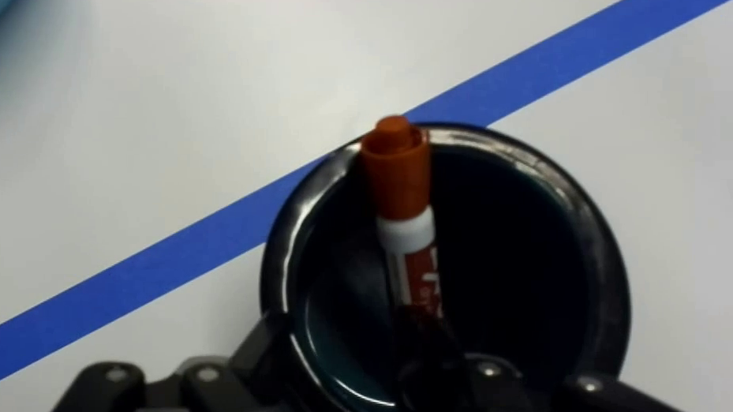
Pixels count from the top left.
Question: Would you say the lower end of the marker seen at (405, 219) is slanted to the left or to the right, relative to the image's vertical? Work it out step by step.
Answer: Ends: lower (420, 320); upper (390, 116)
Result: to the right

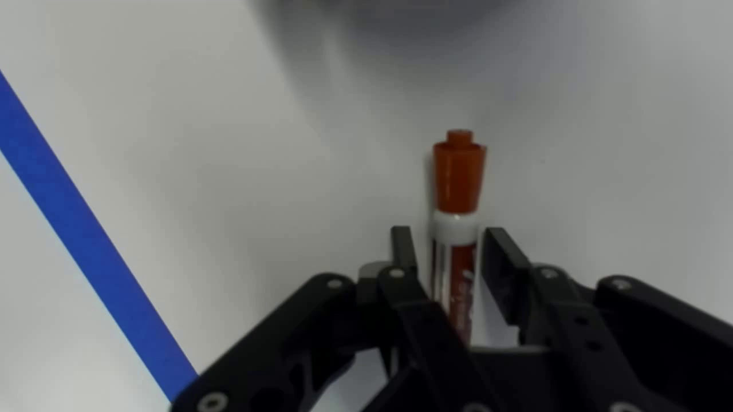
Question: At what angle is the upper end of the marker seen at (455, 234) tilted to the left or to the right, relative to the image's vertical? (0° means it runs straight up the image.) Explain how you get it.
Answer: Ends: upper (458, 129); lower (452, 343)
Result: to the right by 2°

